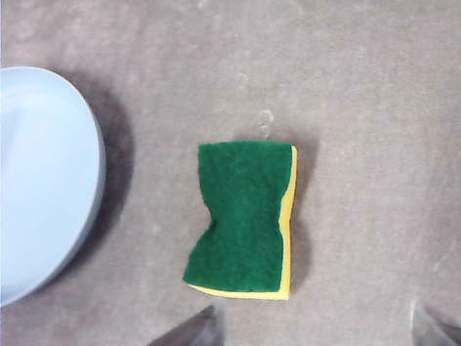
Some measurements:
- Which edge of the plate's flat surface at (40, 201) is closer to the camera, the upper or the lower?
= The lower edge
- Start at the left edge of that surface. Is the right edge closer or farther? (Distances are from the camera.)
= Closer
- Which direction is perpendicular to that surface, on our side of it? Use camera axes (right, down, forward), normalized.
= x=-0.42, y=-0.32, z=-0.85
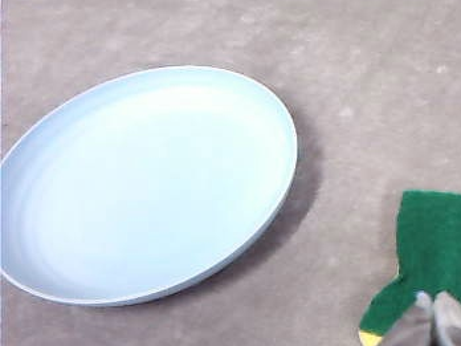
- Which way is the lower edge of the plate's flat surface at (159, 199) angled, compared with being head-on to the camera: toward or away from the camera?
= Toward the camera
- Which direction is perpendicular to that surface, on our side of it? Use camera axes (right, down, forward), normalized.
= x=-0.28, y=-0.64, z=-0.72
